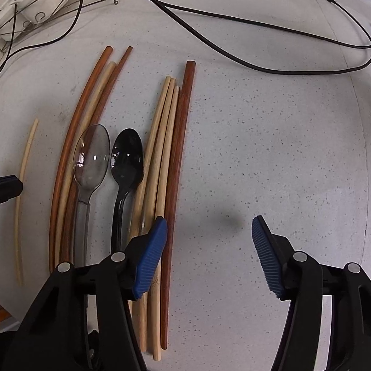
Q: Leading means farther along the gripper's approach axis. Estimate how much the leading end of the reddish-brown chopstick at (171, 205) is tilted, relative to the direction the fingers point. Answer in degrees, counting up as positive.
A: 67
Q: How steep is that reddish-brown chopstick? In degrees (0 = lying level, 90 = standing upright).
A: 0 degrees
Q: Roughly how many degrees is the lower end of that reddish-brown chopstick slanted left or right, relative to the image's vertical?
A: 5 degrees left
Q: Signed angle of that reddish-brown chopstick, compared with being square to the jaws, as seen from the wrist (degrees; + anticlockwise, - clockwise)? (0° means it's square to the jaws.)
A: -6
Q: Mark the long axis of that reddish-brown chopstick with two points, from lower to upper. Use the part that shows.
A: (164, 349) and (191, 60)
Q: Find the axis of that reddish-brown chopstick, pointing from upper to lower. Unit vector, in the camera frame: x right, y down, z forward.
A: x=-0.11, y=0.99, z=-0.06
